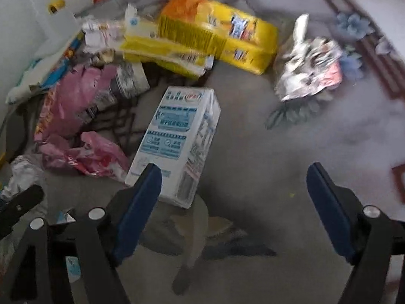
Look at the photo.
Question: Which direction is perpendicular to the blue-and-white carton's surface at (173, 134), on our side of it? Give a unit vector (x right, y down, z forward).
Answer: x=-0.30, y=-0.43, z=-0.85

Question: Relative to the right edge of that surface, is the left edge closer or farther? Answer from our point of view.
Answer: farther

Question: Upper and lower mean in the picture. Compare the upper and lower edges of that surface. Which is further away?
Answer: upper

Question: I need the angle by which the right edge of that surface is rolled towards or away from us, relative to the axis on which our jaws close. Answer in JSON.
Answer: {"direction": "towards", "degrees": 11}

